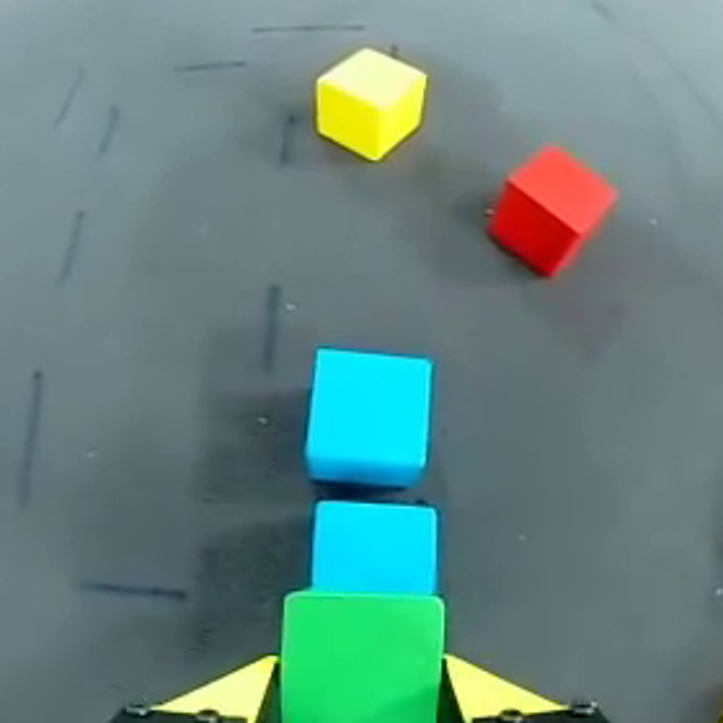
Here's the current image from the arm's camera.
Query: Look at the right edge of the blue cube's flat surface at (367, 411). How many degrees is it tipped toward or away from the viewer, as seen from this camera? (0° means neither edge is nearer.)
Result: away by 3°
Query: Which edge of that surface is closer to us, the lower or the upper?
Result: lower
